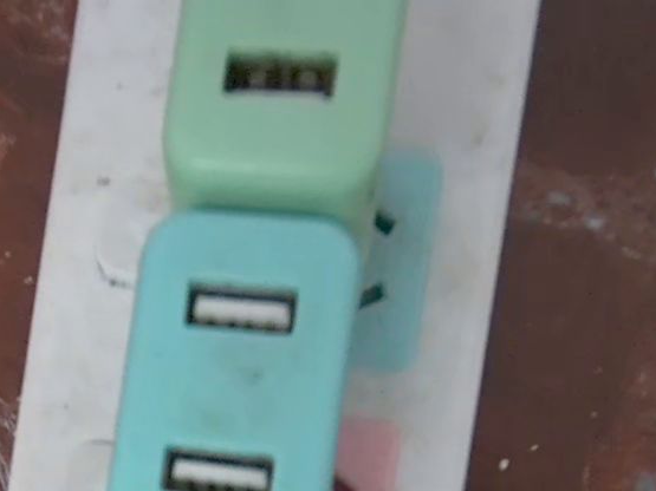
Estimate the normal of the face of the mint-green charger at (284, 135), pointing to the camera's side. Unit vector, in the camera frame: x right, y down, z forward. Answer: (0.05, -0.49, -0.87)
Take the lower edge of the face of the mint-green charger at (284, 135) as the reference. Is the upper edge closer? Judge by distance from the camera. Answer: No
